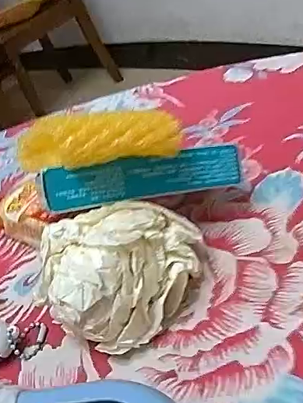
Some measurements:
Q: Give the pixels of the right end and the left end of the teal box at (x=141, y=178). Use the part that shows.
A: (x=240, y=162) and (x=42, y=198)
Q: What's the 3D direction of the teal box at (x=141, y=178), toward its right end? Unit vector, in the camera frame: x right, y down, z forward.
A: [0.94, -0.18, 0.27]
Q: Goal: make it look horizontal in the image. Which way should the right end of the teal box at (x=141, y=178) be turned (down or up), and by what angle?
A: Turn it down by 10°.
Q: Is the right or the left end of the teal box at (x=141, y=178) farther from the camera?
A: Right.
